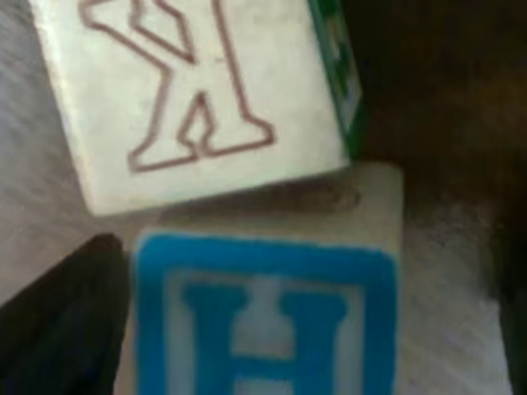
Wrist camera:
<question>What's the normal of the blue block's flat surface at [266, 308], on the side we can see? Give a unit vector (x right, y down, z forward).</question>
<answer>(-0.20, 0.33, -0.92)</answer>
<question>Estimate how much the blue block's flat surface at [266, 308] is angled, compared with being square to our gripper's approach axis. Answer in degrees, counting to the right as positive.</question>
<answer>-8</answer>
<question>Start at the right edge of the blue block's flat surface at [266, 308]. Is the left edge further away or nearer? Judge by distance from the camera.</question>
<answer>Further away.</answer>
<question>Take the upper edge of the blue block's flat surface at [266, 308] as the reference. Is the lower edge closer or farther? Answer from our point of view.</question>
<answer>Farther.</answer>
